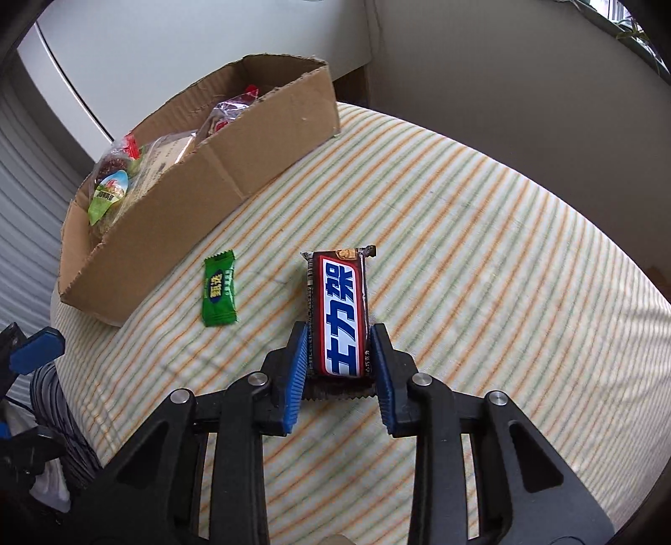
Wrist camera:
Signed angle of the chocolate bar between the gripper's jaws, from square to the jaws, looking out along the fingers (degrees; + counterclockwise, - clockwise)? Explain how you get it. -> Ends: upper (337,245); lower (341,399)
Axis, lower to upper (right, down, forward): [-0.02, -0.92, 0.40]
Fingers: [0.00, -0.28, 0.96]
Result: 1
